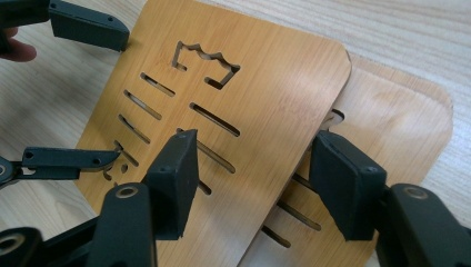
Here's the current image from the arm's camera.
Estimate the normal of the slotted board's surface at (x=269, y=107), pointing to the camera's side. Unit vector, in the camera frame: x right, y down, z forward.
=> x=-0.39, y=-0.10, z=-0.91
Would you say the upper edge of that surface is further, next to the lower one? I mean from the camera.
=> Yes
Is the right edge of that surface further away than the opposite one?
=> No
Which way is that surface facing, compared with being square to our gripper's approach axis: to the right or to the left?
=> To the left
